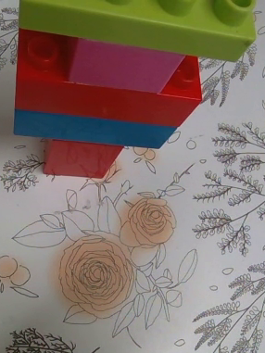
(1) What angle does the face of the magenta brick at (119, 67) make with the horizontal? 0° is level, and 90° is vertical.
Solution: 86 deg
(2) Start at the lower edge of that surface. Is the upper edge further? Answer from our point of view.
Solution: No
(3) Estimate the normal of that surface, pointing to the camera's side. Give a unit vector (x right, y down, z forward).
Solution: x=0.05, y=0.90, z=-0.43
